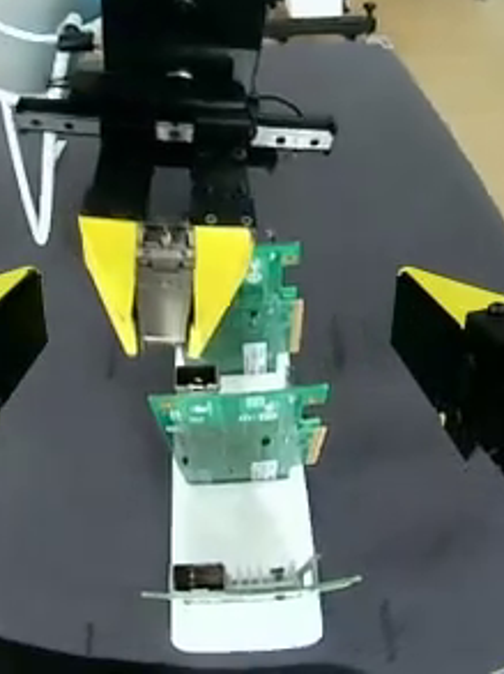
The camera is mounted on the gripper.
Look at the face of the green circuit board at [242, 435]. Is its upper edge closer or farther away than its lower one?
Closer.

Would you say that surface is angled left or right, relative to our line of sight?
Right.

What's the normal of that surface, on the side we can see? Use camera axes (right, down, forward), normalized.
[0.09, 0.83, -0.55]

